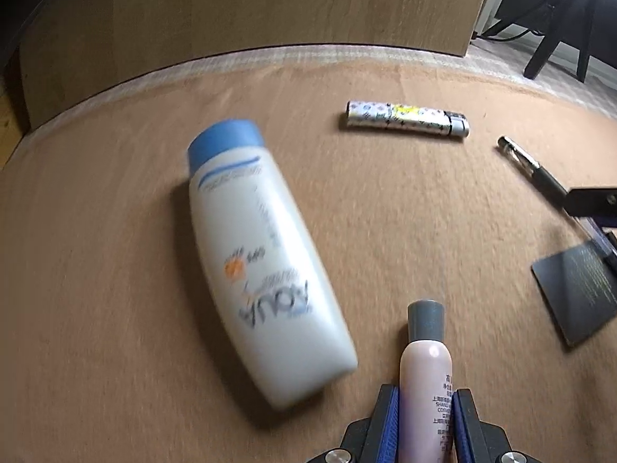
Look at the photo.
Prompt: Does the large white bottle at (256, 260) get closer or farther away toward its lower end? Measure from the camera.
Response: closer

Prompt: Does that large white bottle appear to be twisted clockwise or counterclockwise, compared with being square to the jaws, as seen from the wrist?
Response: CCW

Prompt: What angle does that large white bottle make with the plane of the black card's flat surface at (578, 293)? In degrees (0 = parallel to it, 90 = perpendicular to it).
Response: 5 deg

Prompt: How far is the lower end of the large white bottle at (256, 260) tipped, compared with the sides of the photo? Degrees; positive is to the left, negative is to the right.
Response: -20

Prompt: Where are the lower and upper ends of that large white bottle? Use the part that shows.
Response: (314, 393) and (218, 122)

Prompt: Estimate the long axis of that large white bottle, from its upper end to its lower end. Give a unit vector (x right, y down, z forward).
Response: [0.37, 0.79, -0.48]

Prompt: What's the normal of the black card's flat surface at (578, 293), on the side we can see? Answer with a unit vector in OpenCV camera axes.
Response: [-0.06, -0.57, -0.82]

